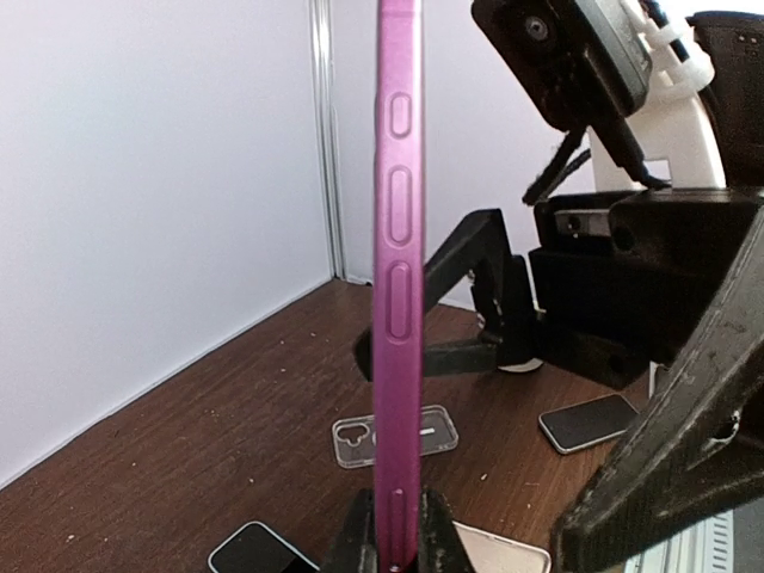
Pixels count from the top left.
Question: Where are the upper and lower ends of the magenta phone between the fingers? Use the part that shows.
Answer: (x=399, y=0) and (x=396, y=572)

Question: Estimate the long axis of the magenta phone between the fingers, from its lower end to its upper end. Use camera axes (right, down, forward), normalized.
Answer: [0.00, -1.00, -0.08]

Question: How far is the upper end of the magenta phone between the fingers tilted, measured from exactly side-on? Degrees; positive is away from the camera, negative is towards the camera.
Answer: -8

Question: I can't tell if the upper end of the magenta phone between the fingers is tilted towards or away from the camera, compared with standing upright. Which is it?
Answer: Away.

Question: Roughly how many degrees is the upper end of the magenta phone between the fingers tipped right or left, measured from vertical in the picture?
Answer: 0 degrees.

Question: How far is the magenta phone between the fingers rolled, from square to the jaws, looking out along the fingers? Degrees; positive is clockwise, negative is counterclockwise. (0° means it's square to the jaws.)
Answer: 0

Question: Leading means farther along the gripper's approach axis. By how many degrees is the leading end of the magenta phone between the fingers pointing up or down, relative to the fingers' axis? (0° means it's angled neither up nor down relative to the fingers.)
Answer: Up by 72 degrees.

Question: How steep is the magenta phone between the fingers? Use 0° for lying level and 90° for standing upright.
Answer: 69 degrees.

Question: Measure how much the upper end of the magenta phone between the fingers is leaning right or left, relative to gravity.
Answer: Right by 3 degrees.

